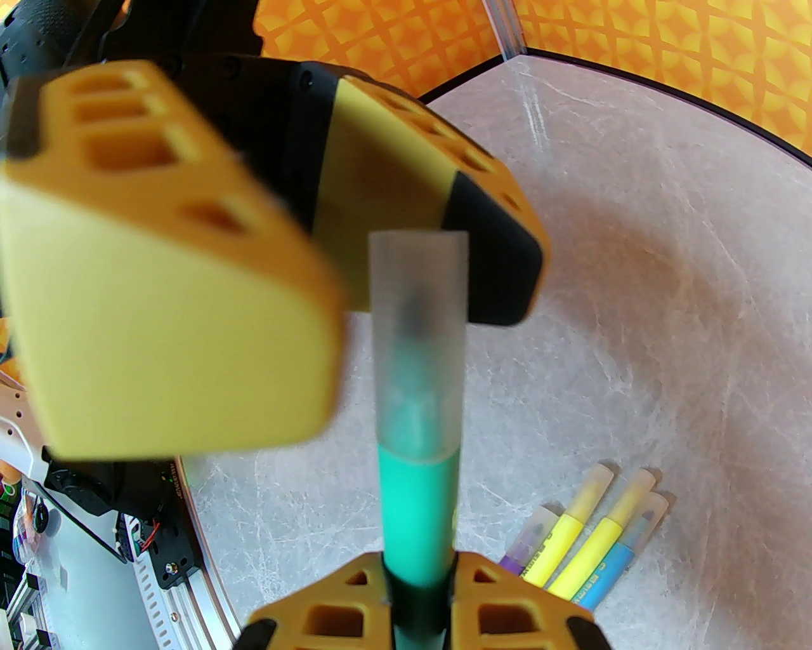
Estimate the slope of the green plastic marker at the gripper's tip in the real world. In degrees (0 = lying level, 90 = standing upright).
45°.

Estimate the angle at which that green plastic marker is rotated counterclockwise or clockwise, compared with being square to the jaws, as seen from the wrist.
0°.

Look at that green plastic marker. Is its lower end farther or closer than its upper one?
Farther.

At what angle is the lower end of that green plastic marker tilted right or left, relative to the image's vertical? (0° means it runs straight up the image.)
0°.

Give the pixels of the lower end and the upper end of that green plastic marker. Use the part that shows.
<417, 649> and <419, 230>

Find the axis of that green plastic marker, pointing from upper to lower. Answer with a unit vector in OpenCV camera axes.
[0.01, 0.97, 0.24]

